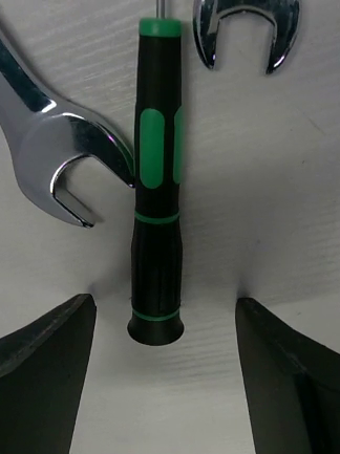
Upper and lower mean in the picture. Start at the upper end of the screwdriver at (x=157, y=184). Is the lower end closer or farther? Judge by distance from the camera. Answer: farther
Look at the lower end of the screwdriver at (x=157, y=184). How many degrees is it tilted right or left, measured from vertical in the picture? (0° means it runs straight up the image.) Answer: 1° left
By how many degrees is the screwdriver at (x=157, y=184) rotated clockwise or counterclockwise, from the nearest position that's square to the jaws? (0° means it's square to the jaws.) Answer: 2° clockwise
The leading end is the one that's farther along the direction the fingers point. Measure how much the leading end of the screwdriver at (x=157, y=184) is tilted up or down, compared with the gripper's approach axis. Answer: 70° up
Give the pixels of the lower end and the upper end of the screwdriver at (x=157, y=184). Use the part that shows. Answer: (x=156, y=345) and (x=159, y=0)
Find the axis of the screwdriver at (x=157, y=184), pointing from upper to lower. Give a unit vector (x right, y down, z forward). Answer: (-0.02, 0.89, 0.45)
